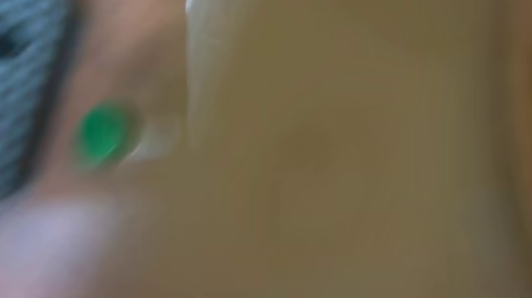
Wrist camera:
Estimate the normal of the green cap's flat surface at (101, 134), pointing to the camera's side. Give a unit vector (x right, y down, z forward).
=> [-0.48, -0.07, -0.88]
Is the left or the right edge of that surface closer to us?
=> Right.
